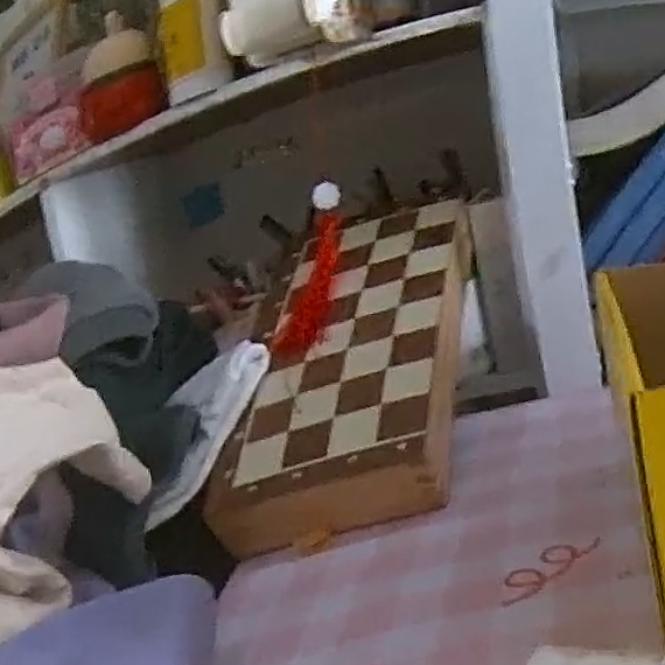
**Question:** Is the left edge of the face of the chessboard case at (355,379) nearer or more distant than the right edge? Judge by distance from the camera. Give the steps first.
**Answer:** Normal (right, down, forward): x=-0.38, y=-0.74, z=-0.56
Result: More distant

